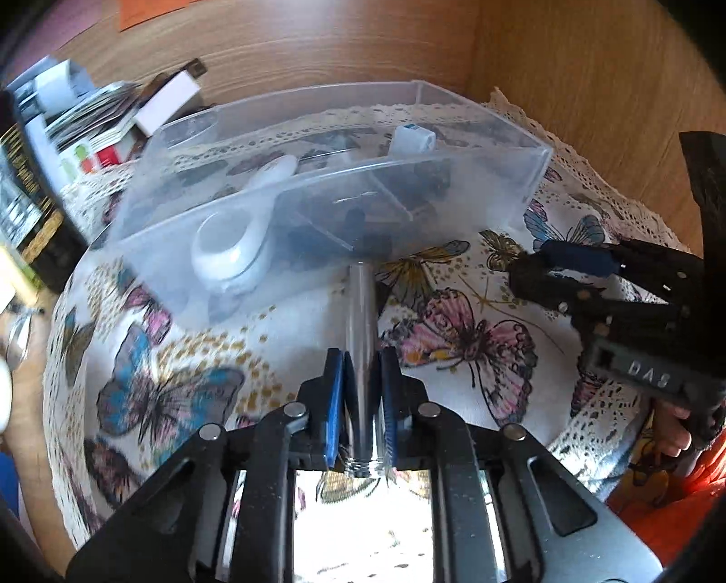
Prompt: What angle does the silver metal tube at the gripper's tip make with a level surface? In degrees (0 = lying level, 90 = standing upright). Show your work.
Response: Ends: lower x=365, y=476; upper x=361, y=263
Axis, upper to lower (right, down, forward): x=0.02, y=0.80, z=-0.60
Up: x=0.06, y=-0.58, z=-0.81
Result: 2 degrees.

